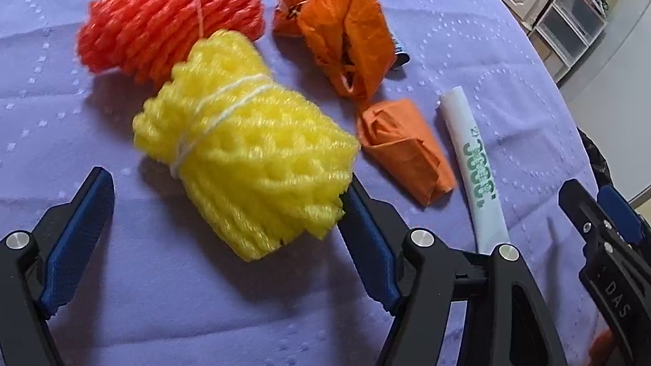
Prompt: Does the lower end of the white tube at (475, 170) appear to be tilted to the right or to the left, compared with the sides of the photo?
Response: right

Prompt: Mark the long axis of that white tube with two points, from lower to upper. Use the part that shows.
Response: (491, 253) and (450, 88)

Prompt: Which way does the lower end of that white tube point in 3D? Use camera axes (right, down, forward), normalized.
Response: [0.21, 0.97, -0.12]

